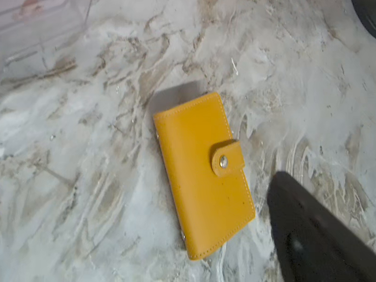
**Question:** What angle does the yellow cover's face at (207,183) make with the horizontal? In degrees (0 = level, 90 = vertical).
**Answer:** 2 deg.

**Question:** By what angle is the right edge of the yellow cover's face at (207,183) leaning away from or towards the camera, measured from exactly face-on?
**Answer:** 41 deg away from the camera.

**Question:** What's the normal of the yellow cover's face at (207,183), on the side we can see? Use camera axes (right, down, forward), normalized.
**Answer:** x=0.62, y=-0.02, z=-0.78

